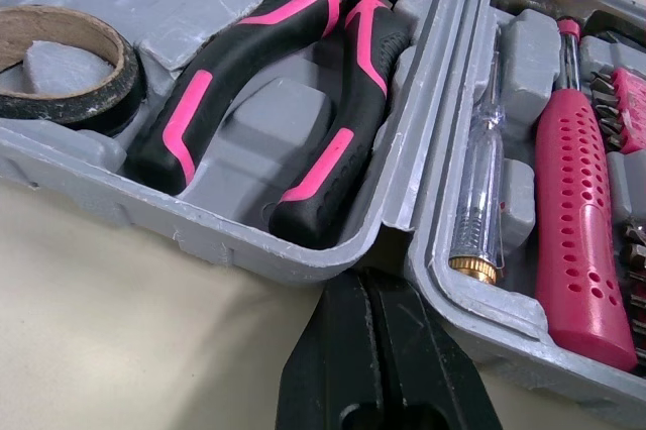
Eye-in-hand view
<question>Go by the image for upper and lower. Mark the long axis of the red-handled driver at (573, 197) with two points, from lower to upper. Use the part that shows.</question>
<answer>(583, 367) and (561, 20)</answer>
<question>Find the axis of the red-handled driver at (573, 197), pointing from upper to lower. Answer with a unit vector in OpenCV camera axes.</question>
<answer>x=-0.31, y=0.73, z=-0.61</answer>
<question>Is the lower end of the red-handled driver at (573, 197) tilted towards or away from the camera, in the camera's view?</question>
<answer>Towards</answer>
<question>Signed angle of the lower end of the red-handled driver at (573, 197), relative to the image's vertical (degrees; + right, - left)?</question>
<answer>4</answer>
